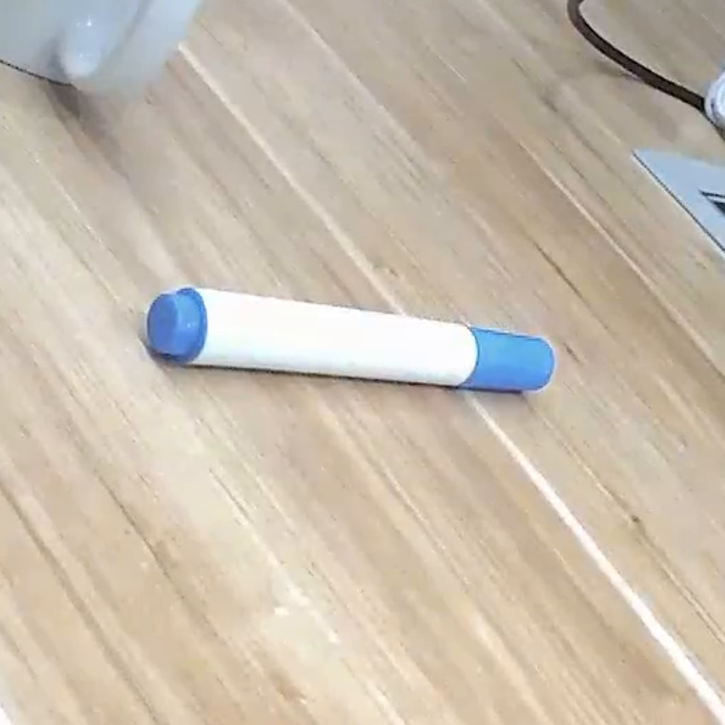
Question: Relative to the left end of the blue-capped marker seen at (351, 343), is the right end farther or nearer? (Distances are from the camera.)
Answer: Farther

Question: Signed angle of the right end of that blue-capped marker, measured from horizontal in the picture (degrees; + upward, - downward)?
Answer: -6

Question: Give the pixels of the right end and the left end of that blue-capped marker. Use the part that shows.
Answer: (554, 367) and (146, 321)

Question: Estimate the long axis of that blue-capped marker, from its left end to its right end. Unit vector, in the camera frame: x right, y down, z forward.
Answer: (0.75, 0.07, 0.66)

